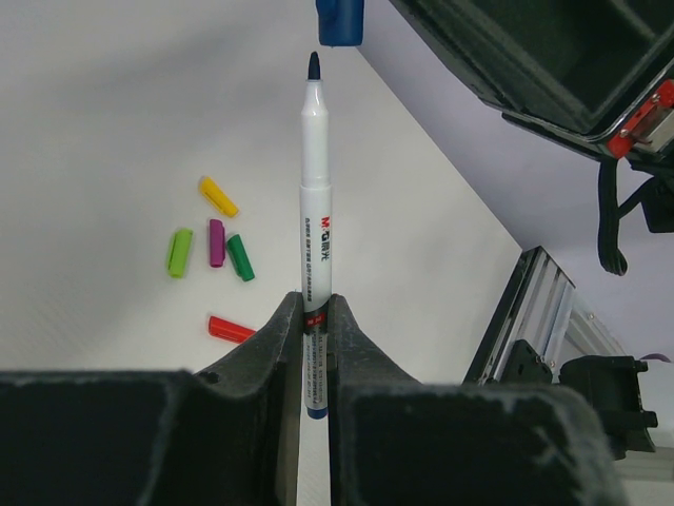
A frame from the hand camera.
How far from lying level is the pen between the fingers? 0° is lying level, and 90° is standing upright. 42 degrees.
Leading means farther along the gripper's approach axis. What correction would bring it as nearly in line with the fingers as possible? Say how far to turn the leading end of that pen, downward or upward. Turn it 66 degrees downward.
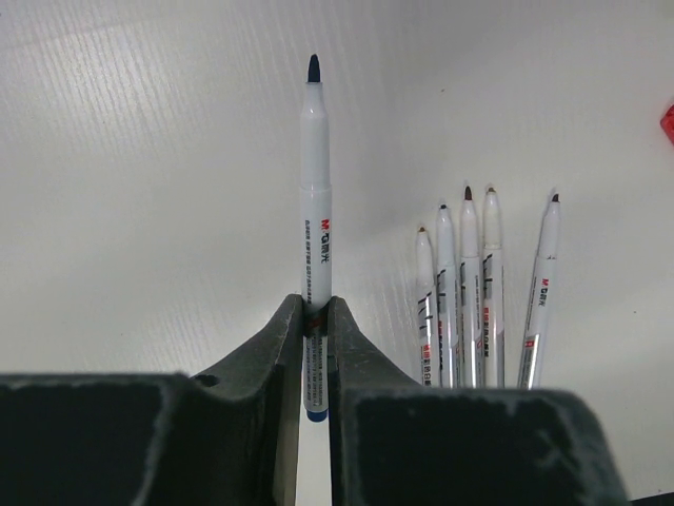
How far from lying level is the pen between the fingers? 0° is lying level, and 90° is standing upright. 6 degrees.
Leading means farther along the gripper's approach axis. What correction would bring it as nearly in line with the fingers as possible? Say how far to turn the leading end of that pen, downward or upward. Turn it 59 degrees downward.
